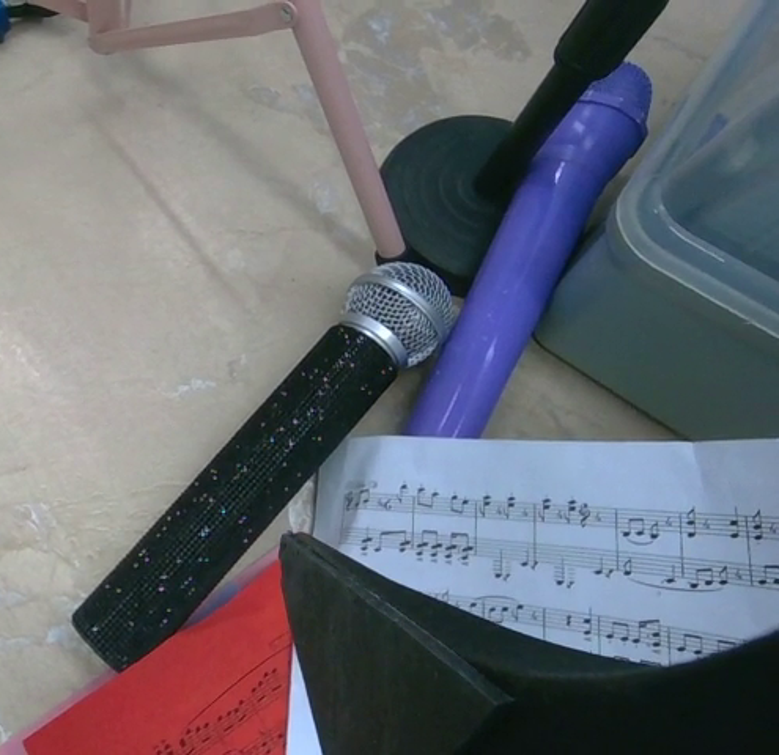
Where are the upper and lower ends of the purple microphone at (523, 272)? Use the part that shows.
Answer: (628, 63) and (435, 446)
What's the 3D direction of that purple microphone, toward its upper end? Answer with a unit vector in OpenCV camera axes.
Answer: [0.42, -0.86, 0.29]
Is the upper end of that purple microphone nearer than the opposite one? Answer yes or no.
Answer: no
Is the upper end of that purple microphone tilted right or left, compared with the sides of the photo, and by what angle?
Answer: right by 27 degrees
